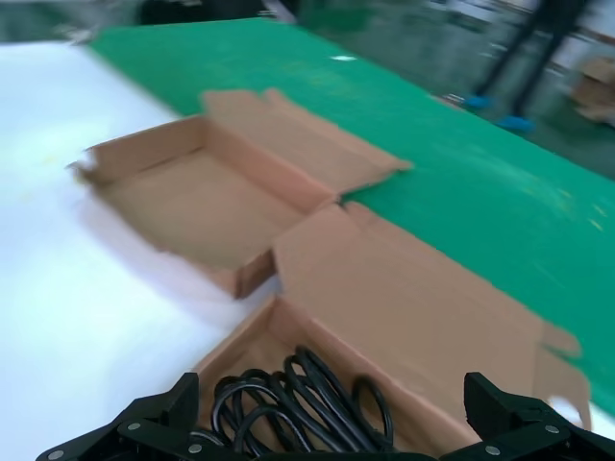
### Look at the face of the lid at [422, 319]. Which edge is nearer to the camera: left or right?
Left

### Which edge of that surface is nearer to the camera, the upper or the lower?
Lower

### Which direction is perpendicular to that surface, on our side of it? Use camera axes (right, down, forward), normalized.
[0.28, -0.76, -0.58]

